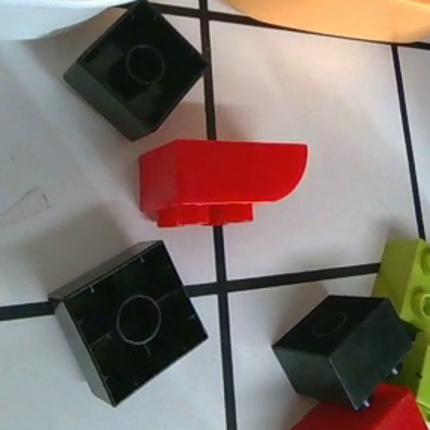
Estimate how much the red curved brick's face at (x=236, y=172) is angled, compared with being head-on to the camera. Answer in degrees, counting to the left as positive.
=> -28
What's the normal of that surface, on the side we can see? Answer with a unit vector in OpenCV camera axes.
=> x=0.44, y=-0.06, z=-0.90
